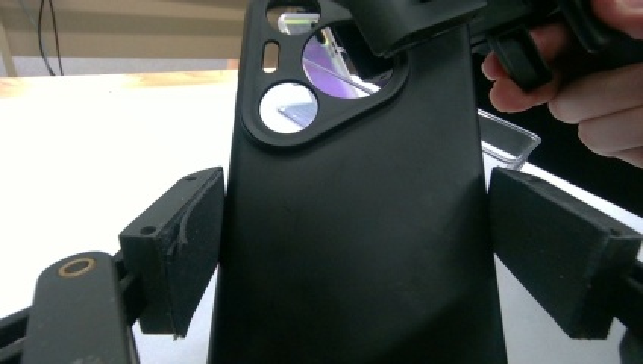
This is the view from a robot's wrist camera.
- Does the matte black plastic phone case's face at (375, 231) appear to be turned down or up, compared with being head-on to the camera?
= up
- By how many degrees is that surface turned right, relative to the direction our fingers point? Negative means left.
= 0
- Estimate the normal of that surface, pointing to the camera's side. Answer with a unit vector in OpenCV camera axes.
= [-0.01, -0.30, -0.95]
